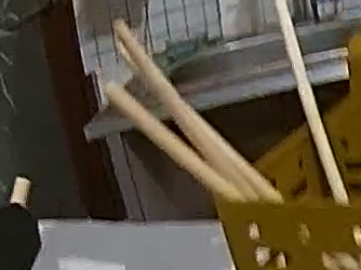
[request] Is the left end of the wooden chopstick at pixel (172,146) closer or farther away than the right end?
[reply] Closer.
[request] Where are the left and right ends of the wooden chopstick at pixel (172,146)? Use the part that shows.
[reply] (105,85) and (242,205)
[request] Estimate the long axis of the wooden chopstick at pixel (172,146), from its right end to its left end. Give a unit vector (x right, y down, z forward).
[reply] [-0.76, -0.62, -0.19]
